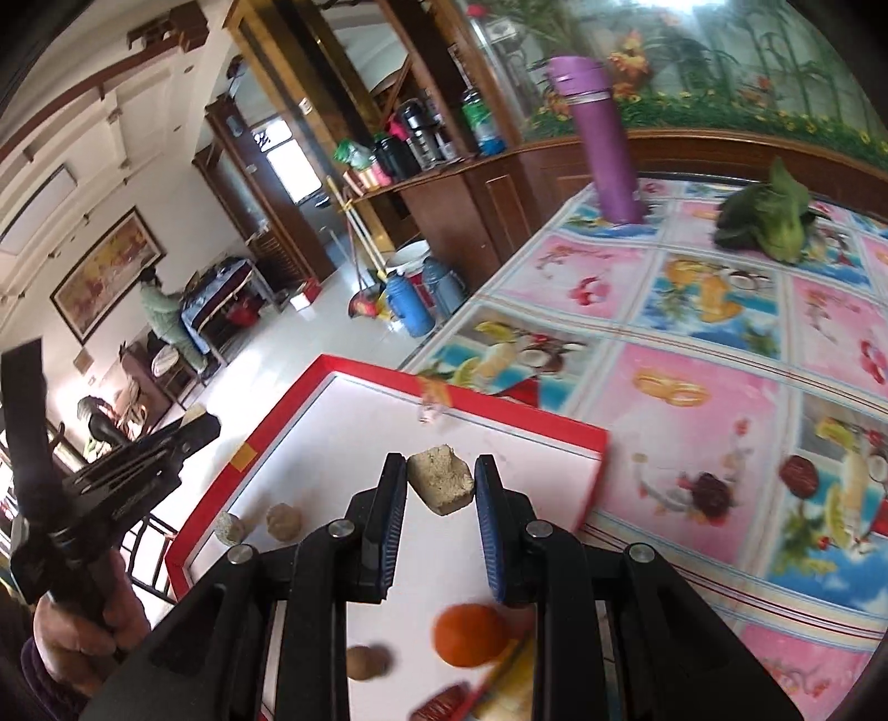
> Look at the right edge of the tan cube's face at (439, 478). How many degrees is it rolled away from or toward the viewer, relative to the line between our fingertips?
6 degrees toward.
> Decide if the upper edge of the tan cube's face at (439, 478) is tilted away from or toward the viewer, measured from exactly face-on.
Away.
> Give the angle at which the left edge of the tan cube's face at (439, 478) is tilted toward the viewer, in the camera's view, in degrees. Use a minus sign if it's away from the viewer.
-6
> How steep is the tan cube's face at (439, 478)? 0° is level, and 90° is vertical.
16 degrees.
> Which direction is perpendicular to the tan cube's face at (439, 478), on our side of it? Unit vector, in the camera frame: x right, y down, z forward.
[-0.09, -0.68, -0.73]
